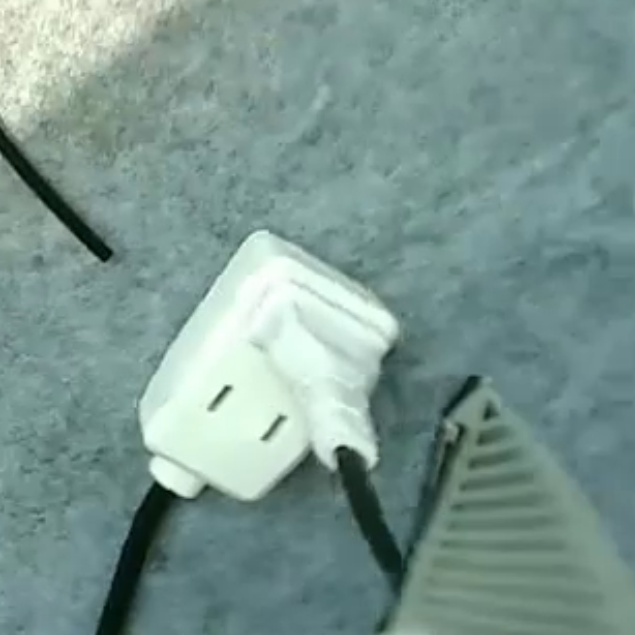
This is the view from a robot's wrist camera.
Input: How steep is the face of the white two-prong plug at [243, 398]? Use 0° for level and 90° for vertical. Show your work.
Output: Normal (right, down, forward): (0.14, 0.30, -0.94)
Up: (0.20, 0.19, -0.96)
Result: 7°
